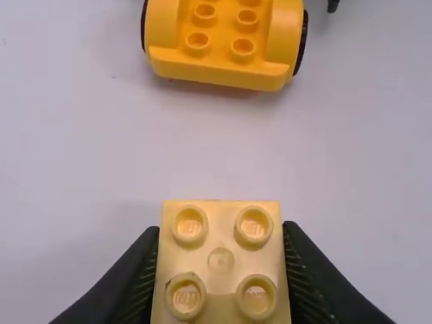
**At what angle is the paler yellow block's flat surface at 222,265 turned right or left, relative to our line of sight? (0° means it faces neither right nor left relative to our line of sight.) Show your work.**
Normal (right, down, forward): (0.00, -0.46, -0.89)
Result: 1° right

